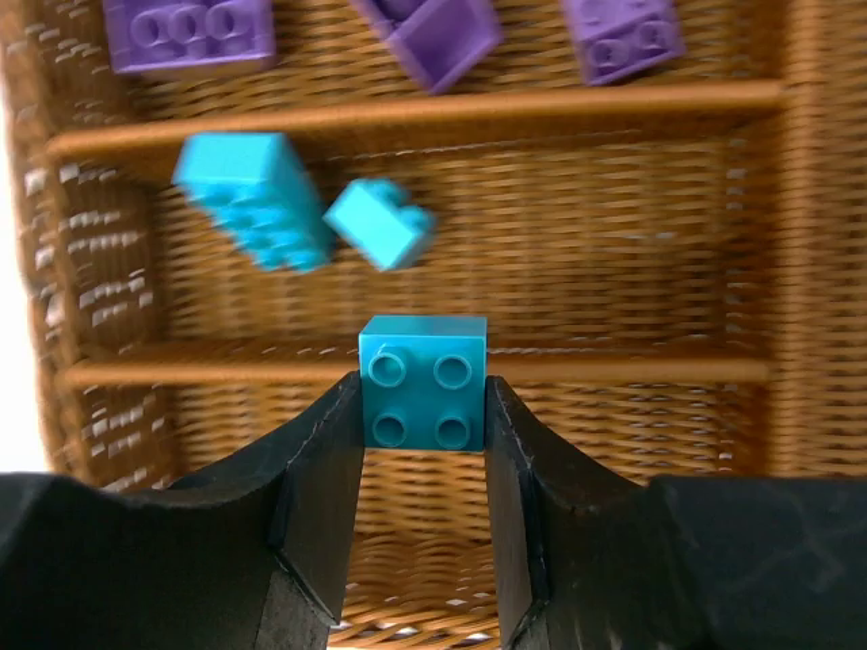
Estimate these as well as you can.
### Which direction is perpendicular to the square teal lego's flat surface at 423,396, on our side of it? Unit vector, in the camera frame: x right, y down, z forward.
(-0.08, 0.28, -0.96)

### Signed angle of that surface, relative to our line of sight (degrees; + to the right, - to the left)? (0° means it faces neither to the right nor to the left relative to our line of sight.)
-6

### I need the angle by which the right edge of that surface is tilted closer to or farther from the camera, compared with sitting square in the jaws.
3 degrees closer.

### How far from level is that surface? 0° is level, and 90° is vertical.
11 degrees.

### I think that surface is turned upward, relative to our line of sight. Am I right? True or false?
False.

